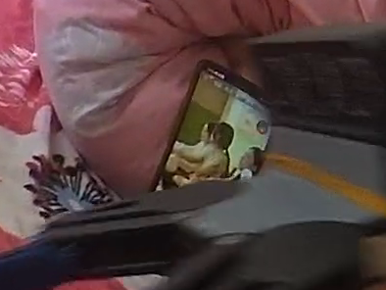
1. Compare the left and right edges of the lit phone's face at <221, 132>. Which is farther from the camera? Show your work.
Normal (right, down, forward): (0.38, 0.26, -0.89)
Result: Right.
